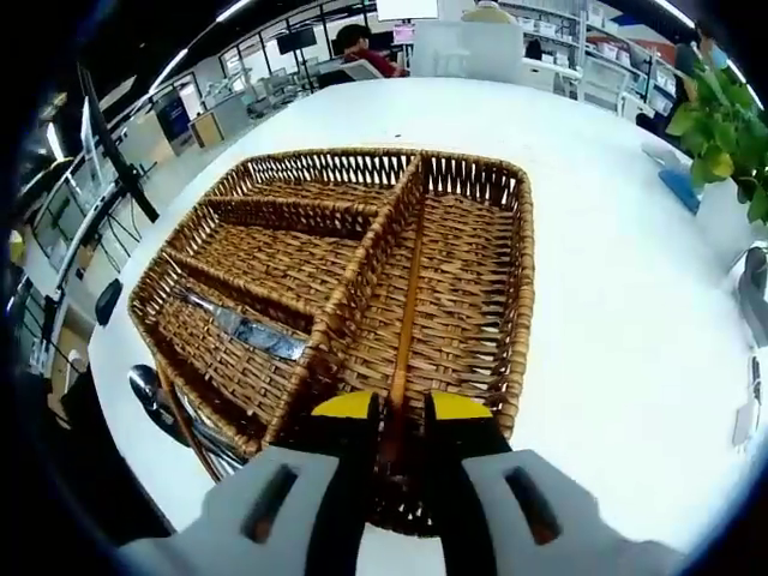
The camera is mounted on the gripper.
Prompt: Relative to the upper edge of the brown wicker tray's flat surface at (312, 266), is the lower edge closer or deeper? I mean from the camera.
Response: closer

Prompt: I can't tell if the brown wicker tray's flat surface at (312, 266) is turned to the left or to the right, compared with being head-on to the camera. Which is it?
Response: to the left

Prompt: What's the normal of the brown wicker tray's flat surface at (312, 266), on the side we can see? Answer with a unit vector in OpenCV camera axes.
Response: x=-0.16, y=-0.54, z=-0.83

